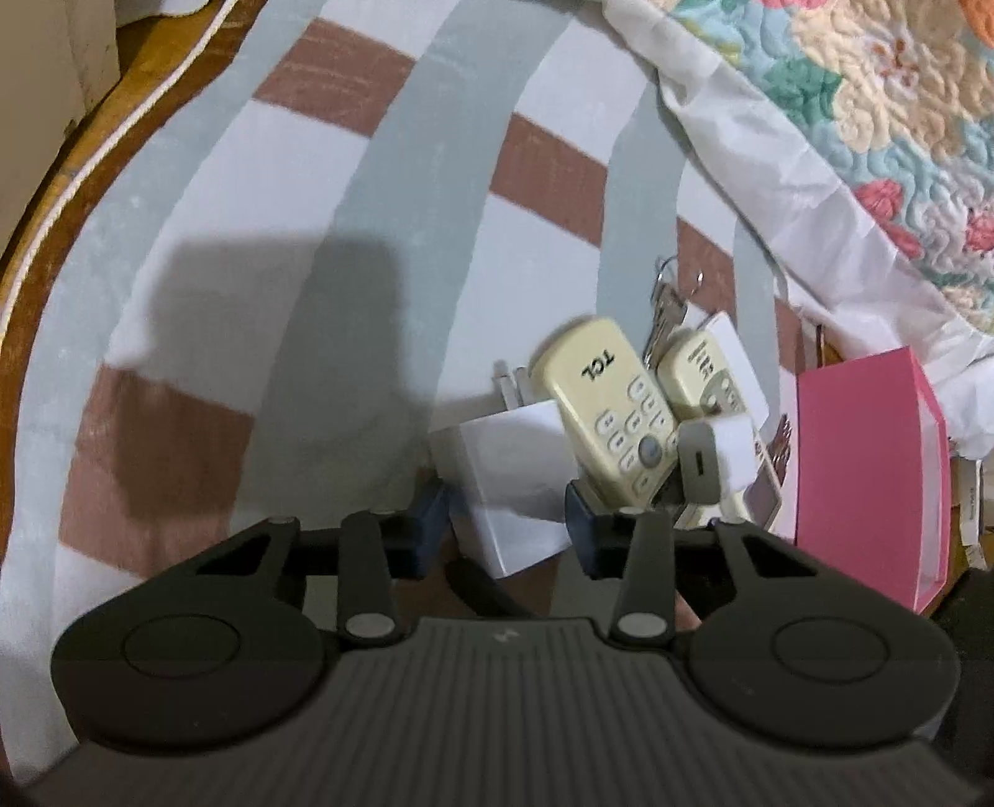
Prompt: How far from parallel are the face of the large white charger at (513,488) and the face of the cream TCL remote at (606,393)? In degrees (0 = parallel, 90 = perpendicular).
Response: 2 degrees.

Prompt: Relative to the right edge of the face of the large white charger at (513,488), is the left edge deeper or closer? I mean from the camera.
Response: Closer.

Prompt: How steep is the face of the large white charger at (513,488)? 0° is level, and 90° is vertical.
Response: 4 degrees.

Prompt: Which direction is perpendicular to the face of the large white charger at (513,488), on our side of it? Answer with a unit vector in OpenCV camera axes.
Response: [0.41, -0.15, -0.90]

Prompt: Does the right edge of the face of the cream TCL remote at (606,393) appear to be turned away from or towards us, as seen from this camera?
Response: Away.

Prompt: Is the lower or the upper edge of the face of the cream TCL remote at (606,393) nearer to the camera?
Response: Lower.

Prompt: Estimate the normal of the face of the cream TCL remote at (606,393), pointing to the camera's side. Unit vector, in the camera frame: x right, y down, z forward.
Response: [0.45, -0.16, -0.88]

